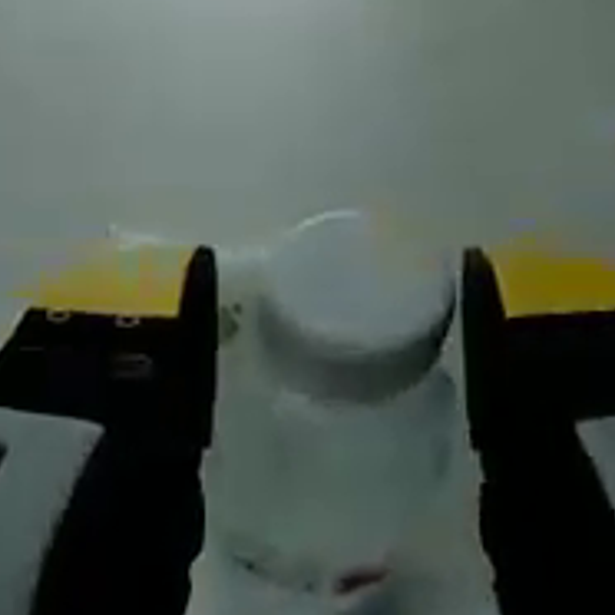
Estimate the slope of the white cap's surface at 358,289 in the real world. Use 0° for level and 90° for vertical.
9 degrees.
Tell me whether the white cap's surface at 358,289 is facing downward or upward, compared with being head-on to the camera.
Upward.
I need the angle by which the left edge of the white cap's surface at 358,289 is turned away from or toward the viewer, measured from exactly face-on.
0 degrees.
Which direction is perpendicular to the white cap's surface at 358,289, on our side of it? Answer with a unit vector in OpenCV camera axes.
[-0.04, -0.67, -0.74]
